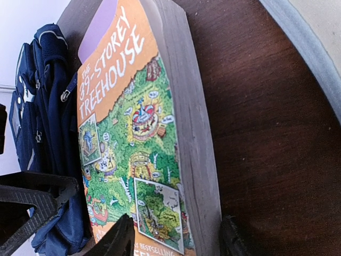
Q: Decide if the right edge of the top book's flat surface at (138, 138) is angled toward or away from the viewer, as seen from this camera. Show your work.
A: Normal (right, down, forward): [-0.68, 0.02, -0.74]
Result: Toward.
